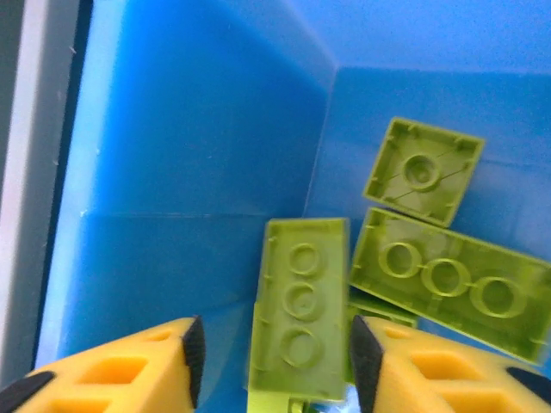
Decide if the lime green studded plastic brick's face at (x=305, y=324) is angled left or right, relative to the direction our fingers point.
left

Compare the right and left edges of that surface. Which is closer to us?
right

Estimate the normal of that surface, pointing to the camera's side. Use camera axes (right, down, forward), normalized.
(-0.40, -0.19, -0.90)

